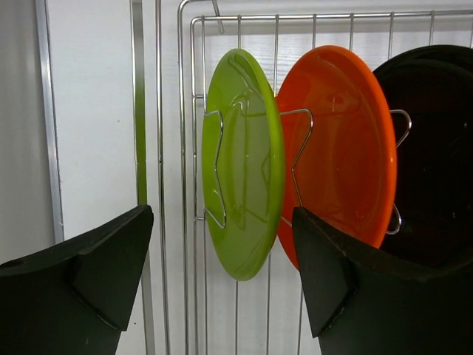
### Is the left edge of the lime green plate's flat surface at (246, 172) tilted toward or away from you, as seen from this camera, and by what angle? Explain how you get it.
Normal (right, down, forward): [-0.92, 0.05, -0.38]
Result: 66 degrees away

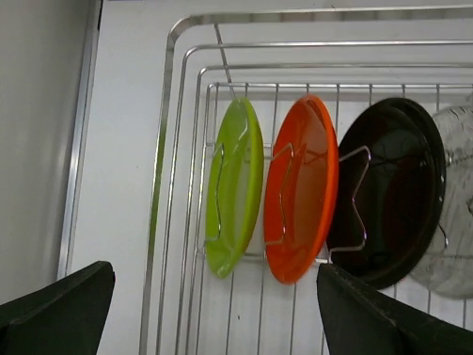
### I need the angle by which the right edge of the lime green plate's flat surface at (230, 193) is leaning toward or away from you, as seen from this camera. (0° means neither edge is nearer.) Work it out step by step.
Normal (right, down, forward): [-0.94, -0.13, -0.31]
Result: 73 degrees toward

